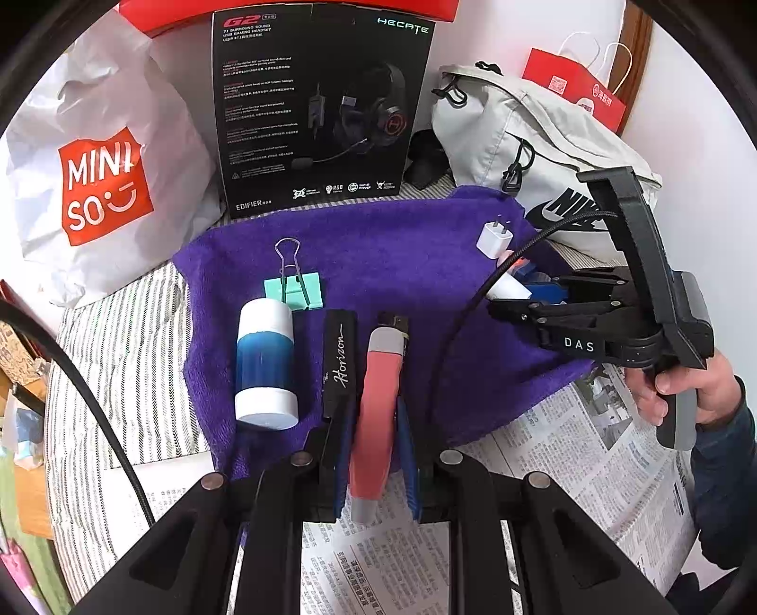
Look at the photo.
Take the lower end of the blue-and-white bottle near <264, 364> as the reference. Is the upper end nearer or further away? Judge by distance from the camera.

Further away

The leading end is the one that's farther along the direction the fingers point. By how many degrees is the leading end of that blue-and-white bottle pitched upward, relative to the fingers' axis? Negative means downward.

41

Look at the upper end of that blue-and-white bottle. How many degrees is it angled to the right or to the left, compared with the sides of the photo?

1° to the right

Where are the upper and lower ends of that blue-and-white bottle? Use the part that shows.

<267, 297> and <265, 431>

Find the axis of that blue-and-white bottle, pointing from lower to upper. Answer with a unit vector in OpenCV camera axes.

(-0.18, -0.78, 0.60)

